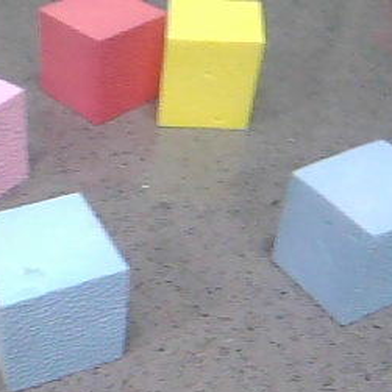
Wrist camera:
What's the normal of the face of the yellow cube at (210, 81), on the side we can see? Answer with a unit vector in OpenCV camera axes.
(0.00, 0.61, -0.79)
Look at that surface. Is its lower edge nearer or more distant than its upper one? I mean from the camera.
more distant
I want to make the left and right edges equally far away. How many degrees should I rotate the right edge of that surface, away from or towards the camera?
turn it 1° towards the camera
